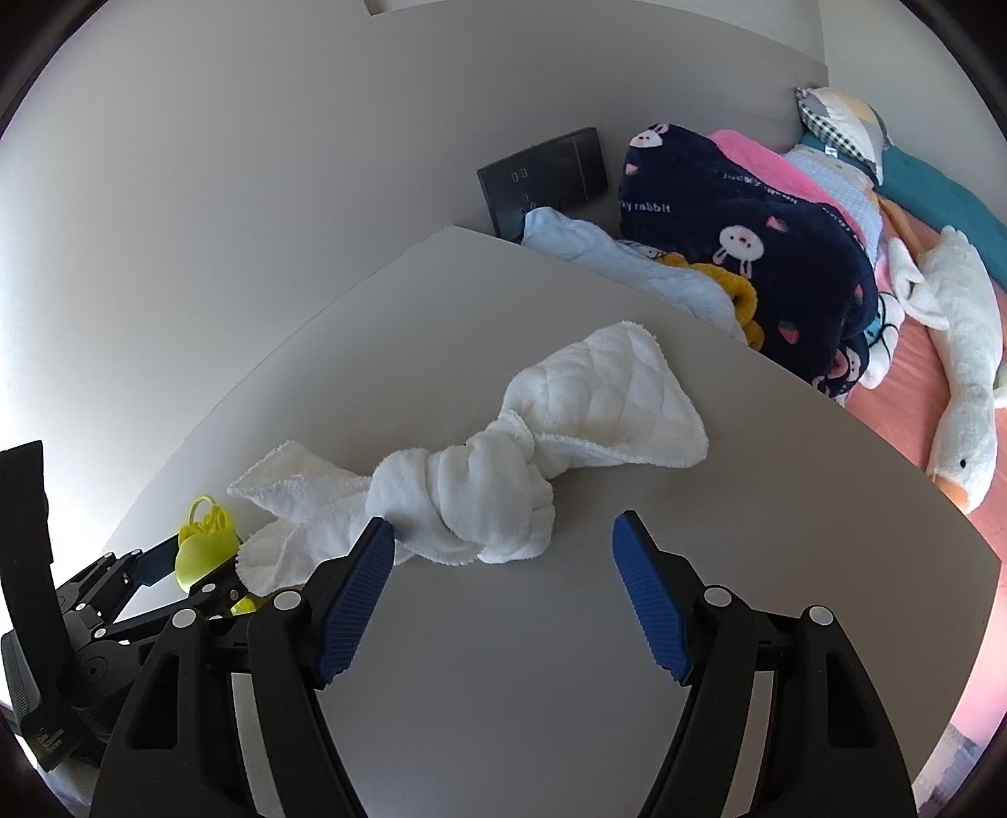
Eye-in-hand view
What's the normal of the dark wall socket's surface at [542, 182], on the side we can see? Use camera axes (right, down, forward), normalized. x=0.60, y=0.50, z=-0.63
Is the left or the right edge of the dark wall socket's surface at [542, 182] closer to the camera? Left
